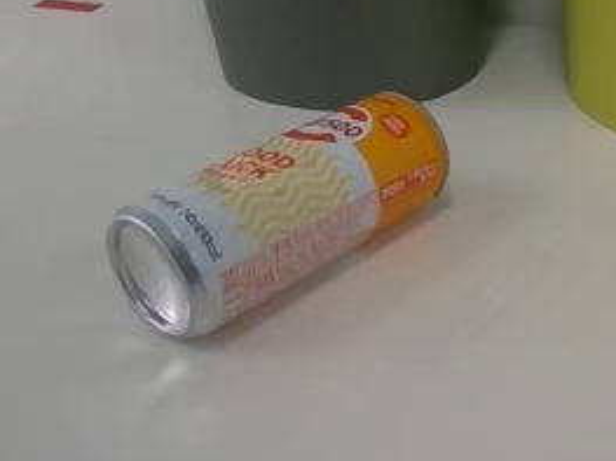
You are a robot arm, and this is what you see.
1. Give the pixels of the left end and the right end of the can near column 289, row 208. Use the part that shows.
column 129, row 298 and column 437, row 125
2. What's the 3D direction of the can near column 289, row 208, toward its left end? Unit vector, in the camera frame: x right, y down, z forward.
[-0.71, 0.44, -0.55]
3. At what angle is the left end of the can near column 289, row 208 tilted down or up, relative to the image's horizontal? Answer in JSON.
{"direction": "down", "degrees": 29}
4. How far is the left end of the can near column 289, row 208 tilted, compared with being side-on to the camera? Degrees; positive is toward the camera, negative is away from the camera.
35
